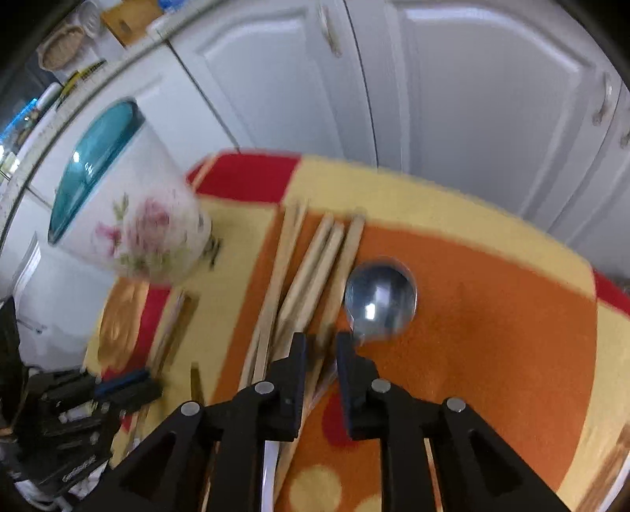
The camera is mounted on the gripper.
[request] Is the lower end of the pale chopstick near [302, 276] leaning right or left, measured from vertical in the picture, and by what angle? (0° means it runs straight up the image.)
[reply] 25° left.
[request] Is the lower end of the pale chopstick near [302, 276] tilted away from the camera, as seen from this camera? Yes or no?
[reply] No.
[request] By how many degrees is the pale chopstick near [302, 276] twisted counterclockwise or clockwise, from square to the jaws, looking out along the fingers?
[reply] 27° clockwise.
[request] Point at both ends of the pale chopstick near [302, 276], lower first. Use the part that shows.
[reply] [273, 338] and [331, 214]
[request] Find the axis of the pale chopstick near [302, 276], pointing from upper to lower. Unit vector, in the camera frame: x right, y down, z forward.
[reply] [-0.40, 0.85, -0.34]
